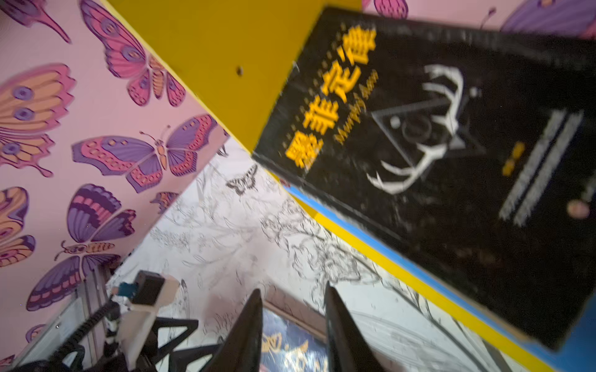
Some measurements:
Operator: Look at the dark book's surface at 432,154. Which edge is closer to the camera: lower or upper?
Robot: Lower
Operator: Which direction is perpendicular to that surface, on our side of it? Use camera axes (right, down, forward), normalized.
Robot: (-0.42, -0.21, -0.89)
